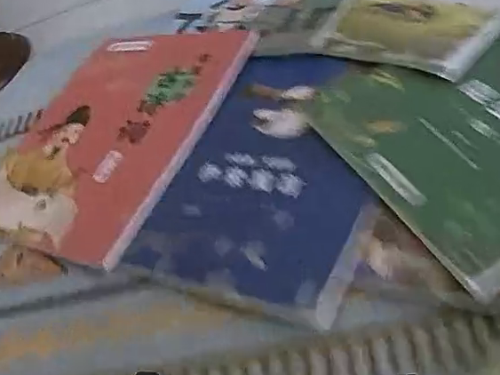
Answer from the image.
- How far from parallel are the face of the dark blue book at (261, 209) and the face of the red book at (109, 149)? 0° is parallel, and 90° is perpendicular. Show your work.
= Normal (right, down, forward): (-0.32, -0.65, -0.69)
Other normal: (-0.29, -0.63, -0.72)
Result: 3°.
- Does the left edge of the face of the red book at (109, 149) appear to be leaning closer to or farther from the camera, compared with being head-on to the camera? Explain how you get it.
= Normal (right, down, forward): (-0.29, -0.63, -0.72)
Result: Farther from the camera.
